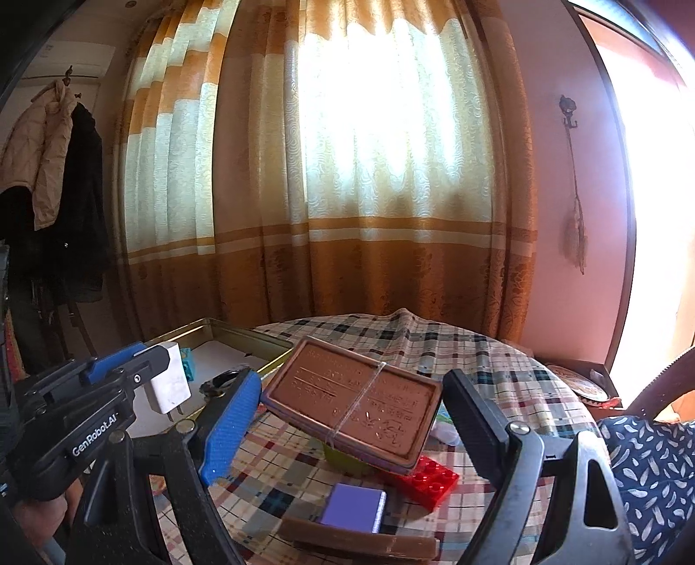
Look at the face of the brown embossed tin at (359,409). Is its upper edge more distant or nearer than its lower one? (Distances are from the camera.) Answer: More distant
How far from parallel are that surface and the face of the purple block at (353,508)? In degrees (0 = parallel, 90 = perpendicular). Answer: 27 deg
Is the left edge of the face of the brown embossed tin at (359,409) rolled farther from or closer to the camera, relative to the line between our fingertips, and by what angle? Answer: 4 deg farther from the camera
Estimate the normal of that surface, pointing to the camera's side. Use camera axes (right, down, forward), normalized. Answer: x=-0.07, y=-0.77, z=-0.63
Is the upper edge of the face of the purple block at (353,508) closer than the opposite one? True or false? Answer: False
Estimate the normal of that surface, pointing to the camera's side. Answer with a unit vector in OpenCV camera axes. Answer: x=0.02, y=-0.97, z=-0.22
